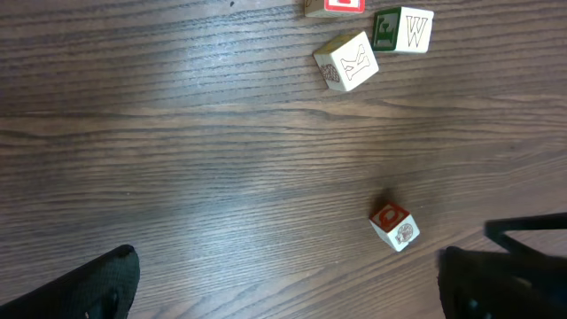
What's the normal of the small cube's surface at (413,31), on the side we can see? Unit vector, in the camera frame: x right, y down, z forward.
x=0.35, y=0.31, z=-0.88

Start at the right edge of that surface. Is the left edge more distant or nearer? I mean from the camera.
Nearer

